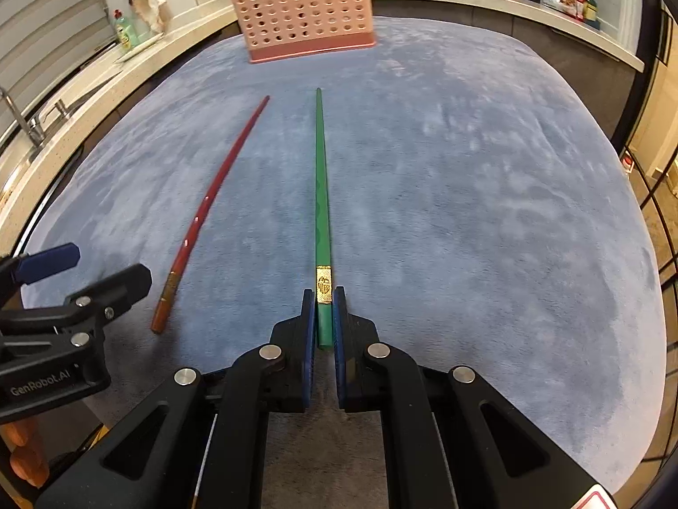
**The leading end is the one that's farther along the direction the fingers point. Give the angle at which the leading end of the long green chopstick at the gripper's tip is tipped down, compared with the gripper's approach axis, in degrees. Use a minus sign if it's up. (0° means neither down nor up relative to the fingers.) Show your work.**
Ends: upper x=318, y=88; lower x=325, y=348
Axis, lower to upper (right, down, forward): (-0.06, -0.86, 0.51)
Fingers: (-0.05, -0.34, 0.94)
Result: -39

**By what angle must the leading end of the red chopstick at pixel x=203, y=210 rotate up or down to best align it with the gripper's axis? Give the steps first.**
Ends: upper x=268, y=95; lower x=155, y=332
Axis, lower to upper (right, down, forward): (0.14, -0.87, 0.46)
Fingers: (-0.05, -0.34, 0.94)
Result: turn it down by 43 deg

